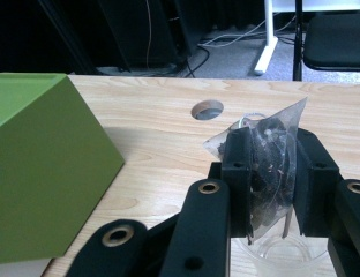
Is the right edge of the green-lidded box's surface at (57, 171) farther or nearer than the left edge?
Farther
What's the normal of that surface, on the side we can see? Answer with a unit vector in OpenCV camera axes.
x=0.90, y=0.06, z=-0.44
